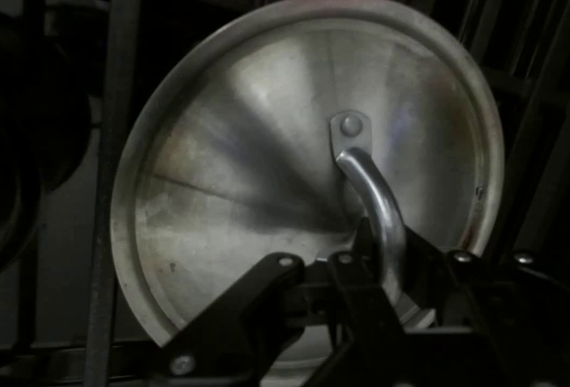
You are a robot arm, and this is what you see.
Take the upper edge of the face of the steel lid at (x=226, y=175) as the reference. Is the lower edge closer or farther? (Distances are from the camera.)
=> Farther
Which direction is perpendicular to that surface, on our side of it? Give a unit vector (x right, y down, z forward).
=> x=0.06, y=0.21, z=-0.98
